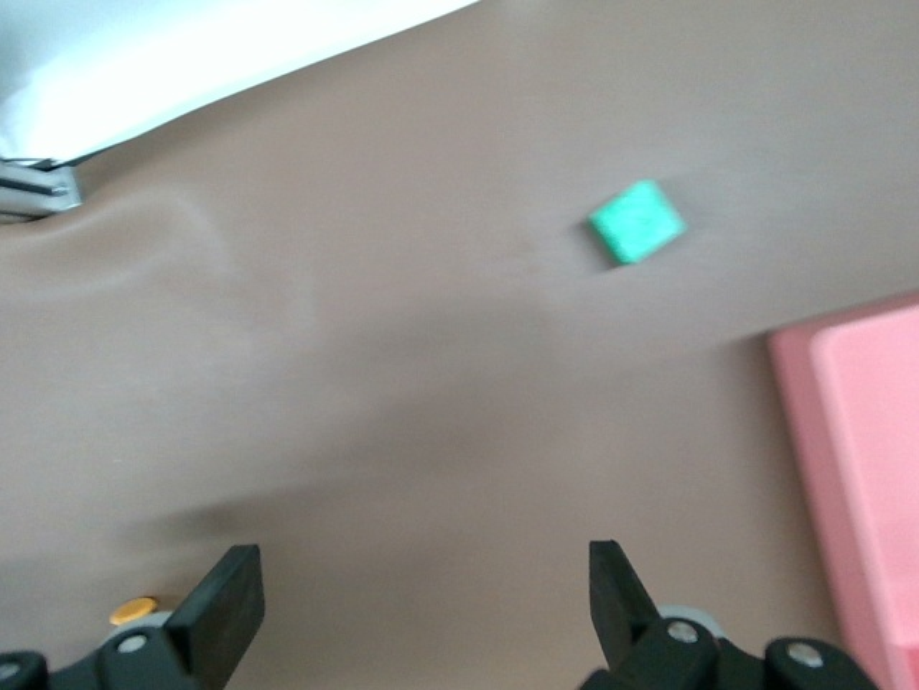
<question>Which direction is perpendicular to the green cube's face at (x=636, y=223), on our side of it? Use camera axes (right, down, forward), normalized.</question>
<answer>x=-0.18, y=0.13, z=-0.98</answer>
